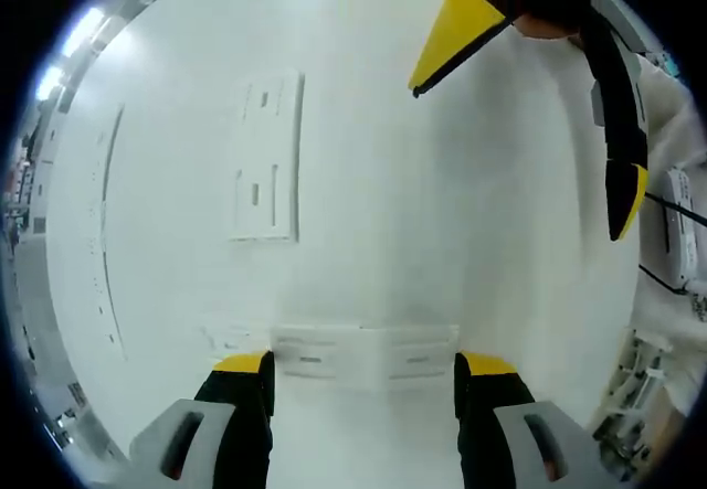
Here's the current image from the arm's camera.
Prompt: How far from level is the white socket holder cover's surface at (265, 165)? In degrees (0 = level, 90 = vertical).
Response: 0°

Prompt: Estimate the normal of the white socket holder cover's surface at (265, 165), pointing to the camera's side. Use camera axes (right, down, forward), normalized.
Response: (-0.05, 0.05, -1.00)

